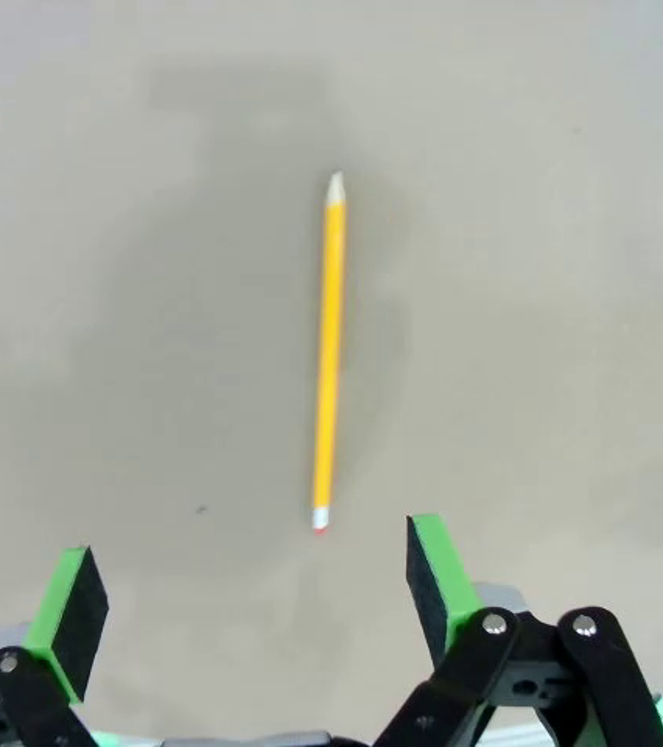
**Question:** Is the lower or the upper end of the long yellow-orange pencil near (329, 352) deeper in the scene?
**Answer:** Lower.

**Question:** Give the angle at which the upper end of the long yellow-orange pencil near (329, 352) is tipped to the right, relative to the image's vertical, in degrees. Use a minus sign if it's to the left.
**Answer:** 3

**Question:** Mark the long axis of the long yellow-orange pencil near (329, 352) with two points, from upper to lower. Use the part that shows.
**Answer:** (334, 171) and (319, 533)

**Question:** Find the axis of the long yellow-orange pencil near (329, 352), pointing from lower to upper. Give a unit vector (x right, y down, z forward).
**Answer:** (0.05, -0.94, -0.33)

